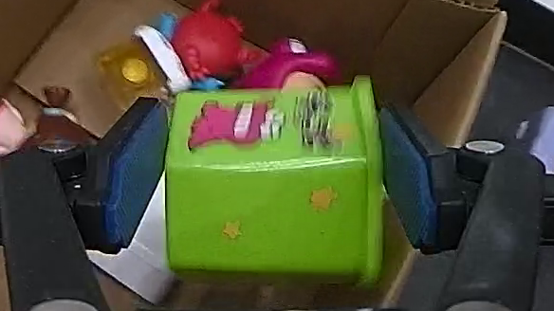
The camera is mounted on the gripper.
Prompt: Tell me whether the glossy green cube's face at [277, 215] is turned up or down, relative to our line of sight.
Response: Down.

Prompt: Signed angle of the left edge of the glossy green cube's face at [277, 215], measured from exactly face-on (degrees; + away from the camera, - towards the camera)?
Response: 4

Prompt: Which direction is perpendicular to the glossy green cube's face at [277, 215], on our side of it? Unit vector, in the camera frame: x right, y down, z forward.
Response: x=-0.07, y=0.22, z=-0.97

